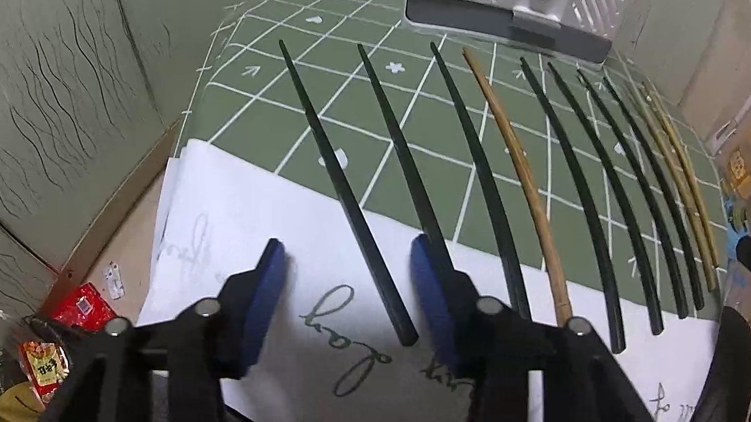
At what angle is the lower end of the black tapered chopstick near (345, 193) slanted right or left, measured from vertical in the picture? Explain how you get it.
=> Ends: lower (412, 345); upper (279, 40)
Result: Right by 24°
